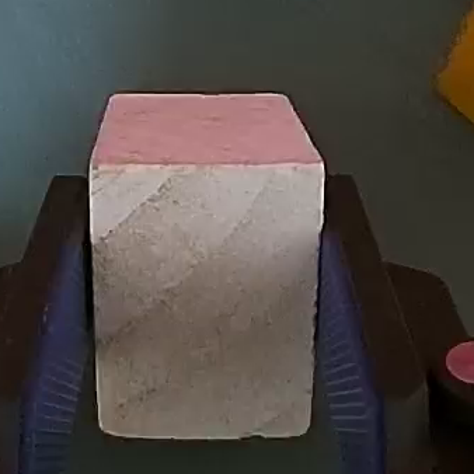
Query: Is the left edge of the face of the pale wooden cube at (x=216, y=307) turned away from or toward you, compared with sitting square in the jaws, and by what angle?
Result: 0 degrees
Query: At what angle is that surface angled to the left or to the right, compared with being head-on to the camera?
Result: to the right by 2 degrees
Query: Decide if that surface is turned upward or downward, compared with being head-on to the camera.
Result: downward
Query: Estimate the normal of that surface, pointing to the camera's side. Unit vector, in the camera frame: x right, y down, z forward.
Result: x=0.05, y=0.42, z=-0.91
